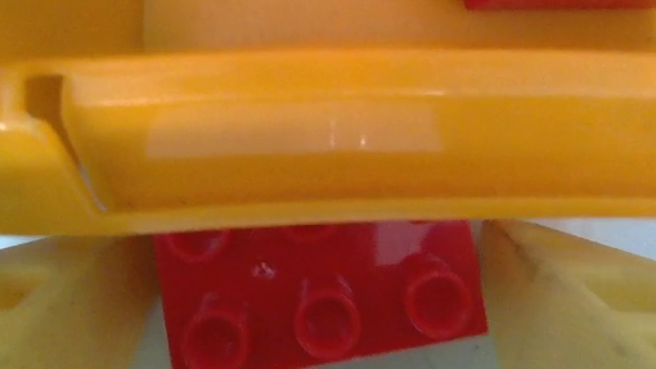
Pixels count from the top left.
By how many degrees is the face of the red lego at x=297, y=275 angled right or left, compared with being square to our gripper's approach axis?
2° right
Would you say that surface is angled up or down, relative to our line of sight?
down
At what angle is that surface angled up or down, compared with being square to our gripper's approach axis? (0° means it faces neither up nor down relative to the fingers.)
31° up
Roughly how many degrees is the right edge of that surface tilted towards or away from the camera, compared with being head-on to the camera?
1° away from the camera
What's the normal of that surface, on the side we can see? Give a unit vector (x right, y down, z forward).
(0.07, 0.16, -0.98)
